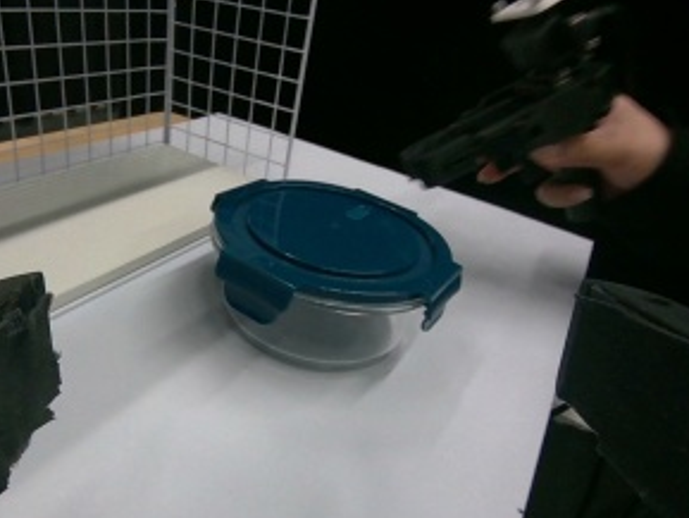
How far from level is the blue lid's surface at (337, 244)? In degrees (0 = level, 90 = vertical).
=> 1 degree
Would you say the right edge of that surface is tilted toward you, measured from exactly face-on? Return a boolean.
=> False
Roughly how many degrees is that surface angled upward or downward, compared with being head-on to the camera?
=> 62 degrees up
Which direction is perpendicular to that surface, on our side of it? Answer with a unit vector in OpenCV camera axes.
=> [0.22, -0.85, -0.49]
